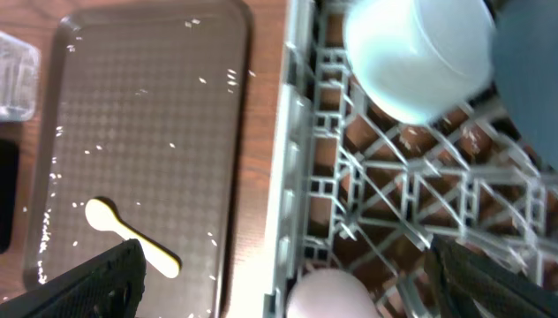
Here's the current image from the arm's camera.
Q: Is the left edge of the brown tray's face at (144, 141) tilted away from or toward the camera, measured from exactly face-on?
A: away
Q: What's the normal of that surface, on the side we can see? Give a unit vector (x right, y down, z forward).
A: x=-0.26, y=-0.07, z=-0.96
